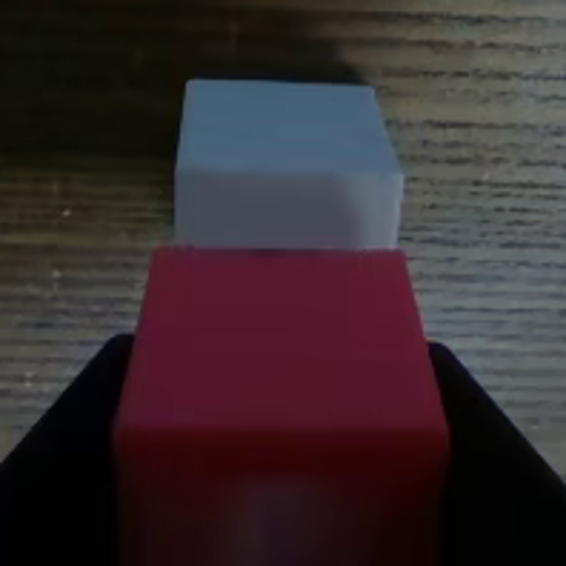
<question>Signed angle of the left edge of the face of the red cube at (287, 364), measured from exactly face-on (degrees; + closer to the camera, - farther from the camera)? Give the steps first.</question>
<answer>Normal (right, down, forward): (0.05, -0.80, -0.60)
Result: 4</answer>
